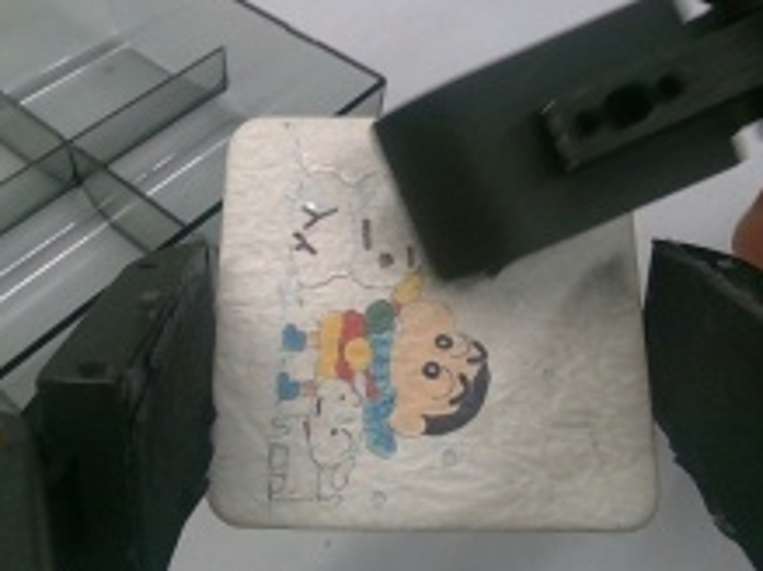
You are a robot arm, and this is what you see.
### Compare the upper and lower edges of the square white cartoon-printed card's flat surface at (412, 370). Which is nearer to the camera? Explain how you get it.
Normal (right, down, forward): (0.01, -0.28, -0.96)
Result: lower

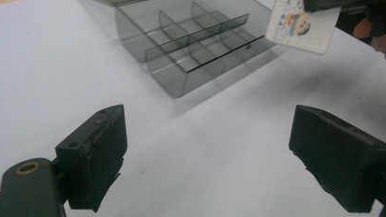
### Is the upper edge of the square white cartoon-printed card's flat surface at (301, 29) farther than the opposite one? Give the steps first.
Normal (right, down, forward): (-0.19, -0.09, -0.98)
Result: yes

